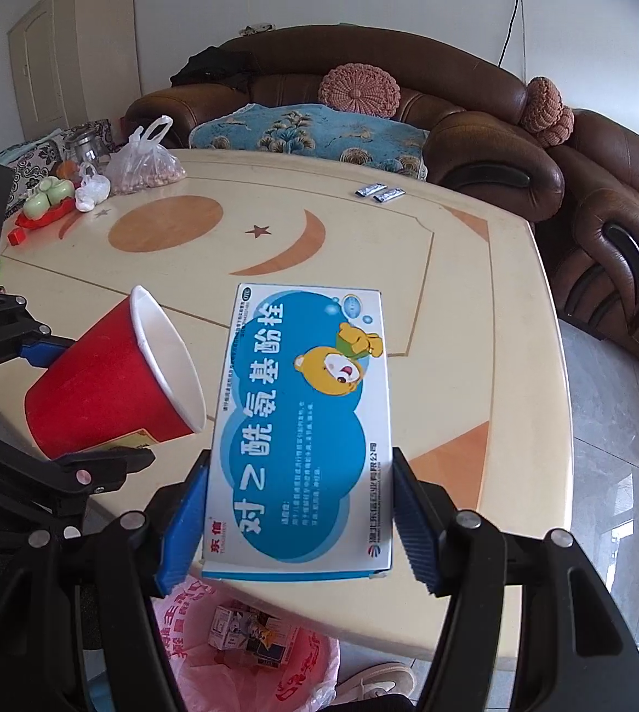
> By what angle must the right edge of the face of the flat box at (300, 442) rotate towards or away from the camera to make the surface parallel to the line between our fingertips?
Turn it 1° towards the camera
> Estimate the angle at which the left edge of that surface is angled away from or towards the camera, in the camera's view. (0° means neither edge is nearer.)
1° towards
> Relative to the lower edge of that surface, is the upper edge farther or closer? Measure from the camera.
Farther
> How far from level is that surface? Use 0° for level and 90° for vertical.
11°
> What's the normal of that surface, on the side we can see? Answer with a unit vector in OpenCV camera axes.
(0.07, -0.47, -0.88)
